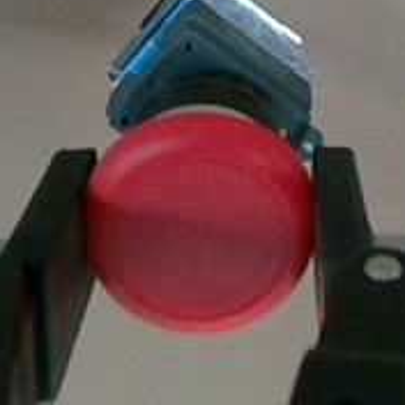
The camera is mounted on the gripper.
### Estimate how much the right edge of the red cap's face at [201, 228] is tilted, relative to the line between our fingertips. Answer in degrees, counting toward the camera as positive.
-1

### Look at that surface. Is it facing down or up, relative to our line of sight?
down

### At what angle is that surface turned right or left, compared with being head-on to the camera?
3 degrees left

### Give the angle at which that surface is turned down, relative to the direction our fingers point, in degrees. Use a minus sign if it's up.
2

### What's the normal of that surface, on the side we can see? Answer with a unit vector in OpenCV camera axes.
(-0.04, 0.46, -0.89)

